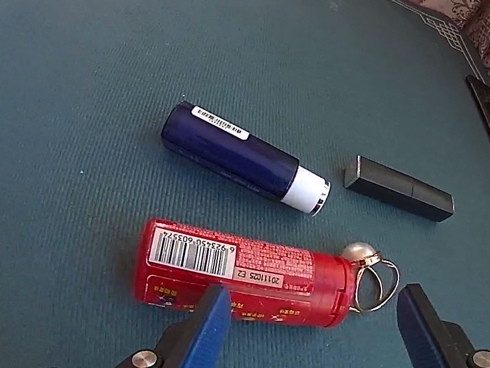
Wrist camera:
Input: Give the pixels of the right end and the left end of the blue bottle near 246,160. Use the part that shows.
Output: 325,201 and 167,120
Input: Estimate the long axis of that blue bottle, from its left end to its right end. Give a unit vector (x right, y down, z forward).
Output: (0.89, 0.44, 0.10)
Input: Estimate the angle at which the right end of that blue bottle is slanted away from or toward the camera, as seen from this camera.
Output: 4 deg away from the camera
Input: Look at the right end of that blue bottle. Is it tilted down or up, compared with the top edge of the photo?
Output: Down
